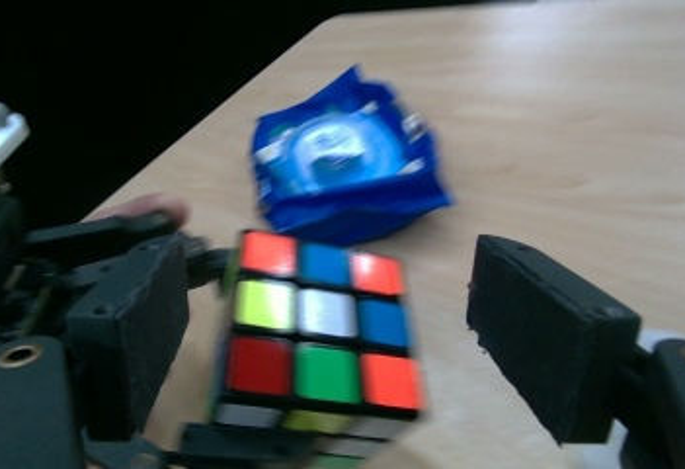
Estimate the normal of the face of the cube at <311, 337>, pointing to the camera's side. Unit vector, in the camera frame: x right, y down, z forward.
[0.29, -0.61, -0.74]
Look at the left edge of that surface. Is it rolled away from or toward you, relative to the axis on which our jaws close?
Toward
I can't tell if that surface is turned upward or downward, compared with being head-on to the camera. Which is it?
Up
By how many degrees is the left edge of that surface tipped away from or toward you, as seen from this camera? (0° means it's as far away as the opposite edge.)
15 degrees toward
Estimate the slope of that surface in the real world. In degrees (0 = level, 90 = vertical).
34 degrees
